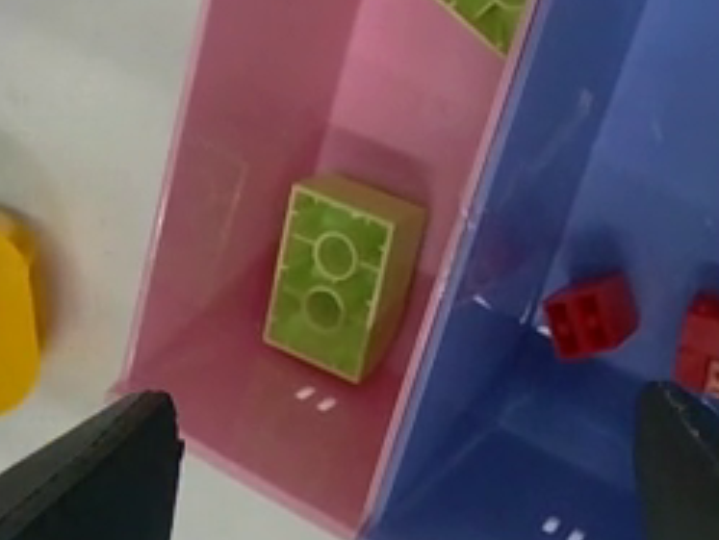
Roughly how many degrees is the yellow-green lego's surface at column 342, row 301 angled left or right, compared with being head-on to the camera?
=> 27° left
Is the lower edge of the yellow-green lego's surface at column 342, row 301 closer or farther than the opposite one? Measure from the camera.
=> farther
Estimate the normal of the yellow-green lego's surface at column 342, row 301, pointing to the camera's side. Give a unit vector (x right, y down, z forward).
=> [-0.42, 0.24, -0.87]
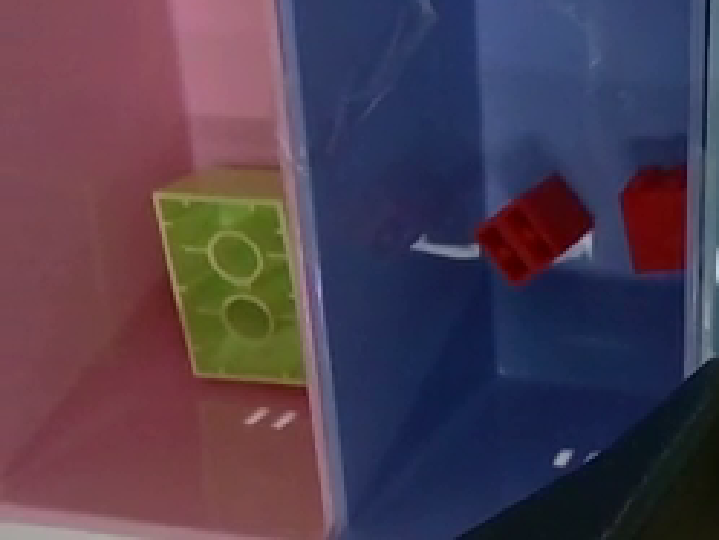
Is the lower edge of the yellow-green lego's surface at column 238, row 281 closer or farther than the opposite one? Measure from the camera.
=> farther
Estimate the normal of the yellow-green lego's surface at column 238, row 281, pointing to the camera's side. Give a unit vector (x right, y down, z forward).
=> [-0.44, 0.38, -0.81]
